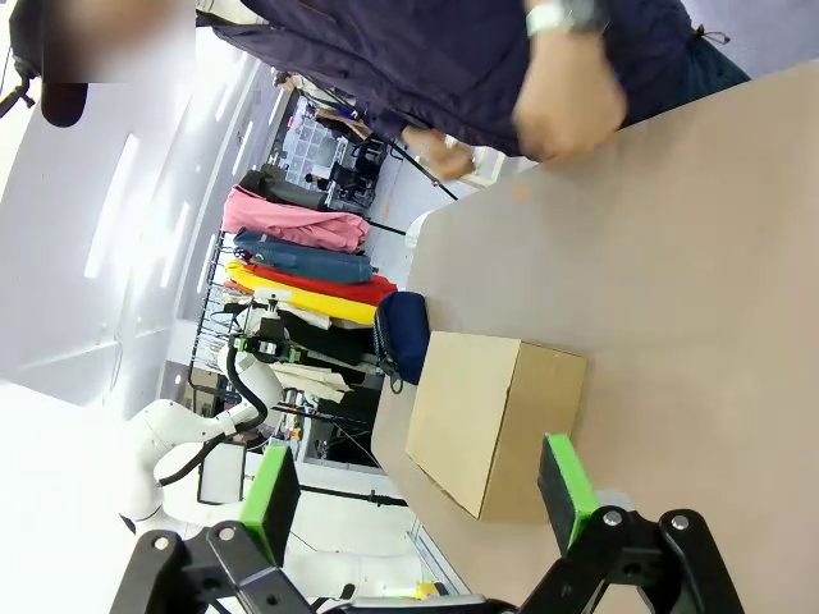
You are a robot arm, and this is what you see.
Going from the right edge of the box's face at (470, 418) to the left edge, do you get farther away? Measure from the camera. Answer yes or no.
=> Yes
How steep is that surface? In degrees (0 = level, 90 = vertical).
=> 0°
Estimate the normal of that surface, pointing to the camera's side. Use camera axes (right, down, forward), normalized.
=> x=-0.93, y=-0.24, z=-0.28
